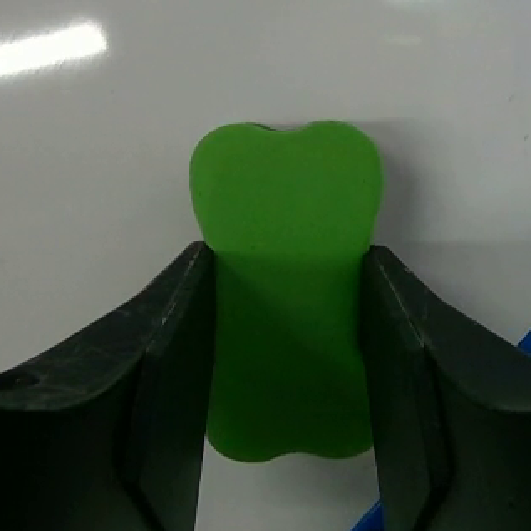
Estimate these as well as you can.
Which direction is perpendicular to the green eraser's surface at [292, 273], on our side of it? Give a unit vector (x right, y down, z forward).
[0.00, 0.22, -0.97]
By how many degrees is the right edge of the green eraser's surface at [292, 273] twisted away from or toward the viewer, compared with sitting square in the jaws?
2 deg away from the viewer
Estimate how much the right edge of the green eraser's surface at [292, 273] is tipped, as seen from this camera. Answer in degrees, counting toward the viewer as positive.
-2
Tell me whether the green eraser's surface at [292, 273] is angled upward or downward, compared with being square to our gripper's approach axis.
upward
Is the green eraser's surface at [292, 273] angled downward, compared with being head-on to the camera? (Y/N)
Y
